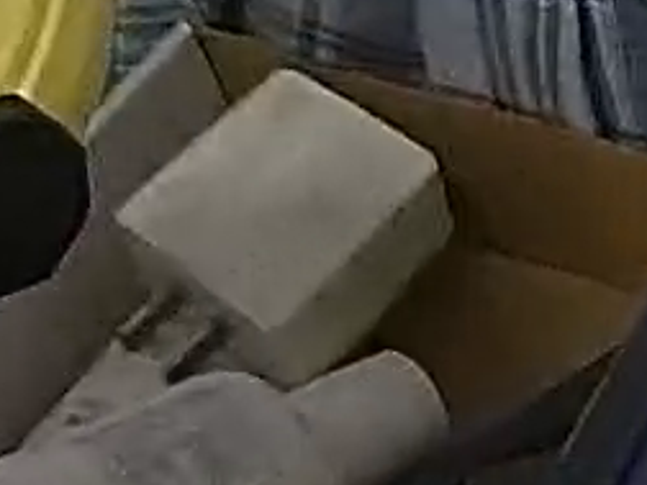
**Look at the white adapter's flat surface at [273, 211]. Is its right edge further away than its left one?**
no

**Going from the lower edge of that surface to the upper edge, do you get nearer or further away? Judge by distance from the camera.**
further away

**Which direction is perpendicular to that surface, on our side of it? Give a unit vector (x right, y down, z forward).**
[-0.24, -0.59, -0.77]

